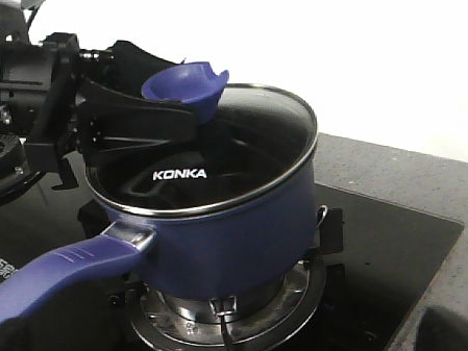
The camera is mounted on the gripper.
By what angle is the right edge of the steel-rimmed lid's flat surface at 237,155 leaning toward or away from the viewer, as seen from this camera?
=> toward the viewer by 3°
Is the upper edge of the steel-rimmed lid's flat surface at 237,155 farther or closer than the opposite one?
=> farther
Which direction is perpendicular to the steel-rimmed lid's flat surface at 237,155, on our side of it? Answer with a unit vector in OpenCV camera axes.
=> (-0.03, -0.77, -0.64)
